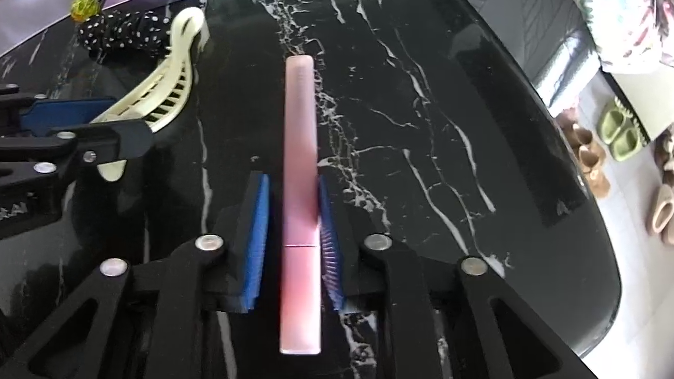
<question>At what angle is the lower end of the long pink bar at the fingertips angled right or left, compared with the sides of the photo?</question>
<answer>0°</answer>
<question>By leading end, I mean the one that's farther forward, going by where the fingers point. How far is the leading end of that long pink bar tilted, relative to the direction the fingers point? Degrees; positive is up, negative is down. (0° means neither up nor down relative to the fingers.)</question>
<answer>40</answer>
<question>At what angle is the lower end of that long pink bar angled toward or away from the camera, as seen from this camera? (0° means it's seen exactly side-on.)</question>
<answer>Toward by 20°</answer>
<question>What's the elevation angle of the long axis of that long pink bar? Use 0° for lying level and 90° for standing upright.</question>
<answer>1°</answer>
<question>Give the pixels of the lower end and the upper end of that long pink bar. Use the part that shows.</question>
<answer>column 301, row 354 and column 299, row 55</answer>
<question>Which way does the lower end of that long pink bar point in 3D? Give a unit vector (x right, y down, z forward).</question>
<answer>[0.06, 0.95, -0.32]</answer>
